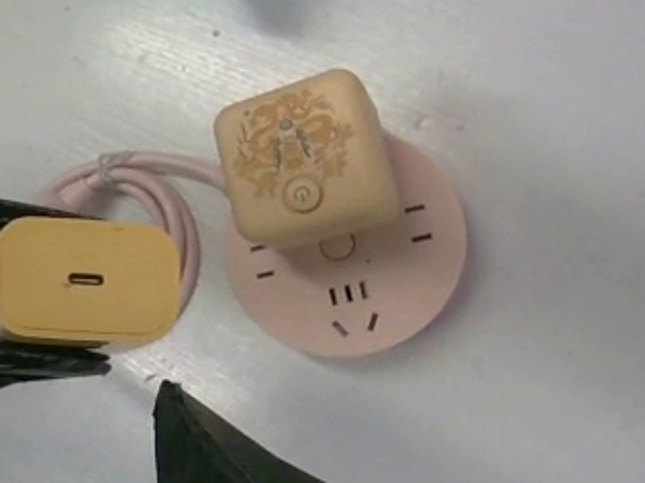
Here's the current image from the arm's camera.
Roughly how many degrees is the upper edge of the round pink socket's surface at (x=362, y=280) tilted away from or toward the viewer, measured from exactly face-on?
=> 1 deg away.
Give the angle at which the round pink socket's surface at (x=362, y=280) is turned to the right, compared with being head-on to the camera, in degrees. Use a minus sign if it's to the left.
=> -6
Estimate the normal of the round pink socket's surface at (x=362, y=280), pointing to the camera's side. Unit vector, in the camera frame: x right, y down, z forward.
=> (-0.15, -0.05, -0.99)
